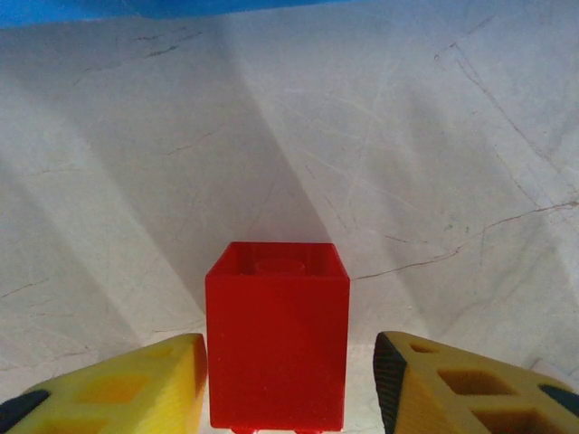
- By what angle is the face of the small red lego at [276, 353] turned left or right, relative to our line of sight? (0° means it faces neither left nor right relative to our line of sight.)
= 4° left
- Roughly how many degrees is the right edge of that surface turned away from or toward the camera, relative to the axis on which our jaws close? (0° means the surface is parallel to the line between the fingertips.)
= 1° toward
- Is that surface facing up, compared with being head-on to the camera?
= no
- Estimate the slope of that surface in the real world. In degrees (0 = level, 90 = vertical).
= 1°
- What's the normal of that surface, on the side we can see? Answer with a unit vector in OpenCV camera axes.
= x=-0.02, y=0.15, z=-0.99
